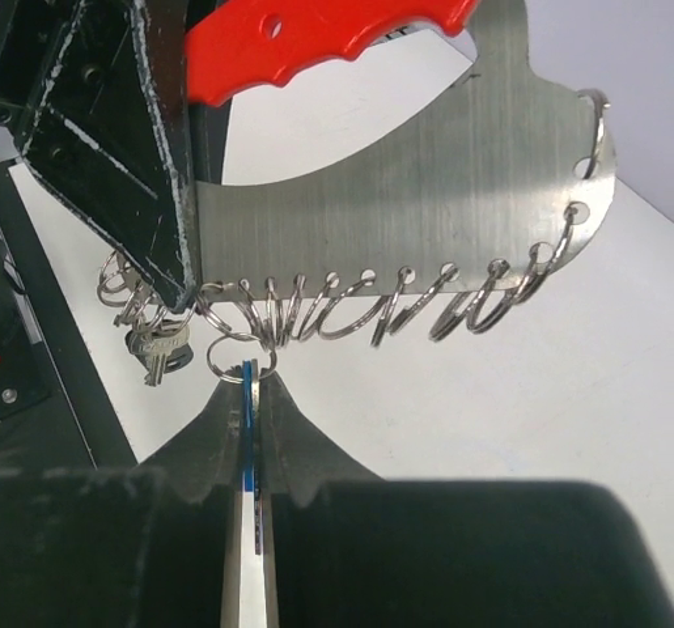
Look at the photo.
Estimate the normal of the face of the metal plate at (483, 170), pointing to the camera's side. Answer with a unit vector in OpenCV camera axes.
(-0.36, 0.08, -0.93)
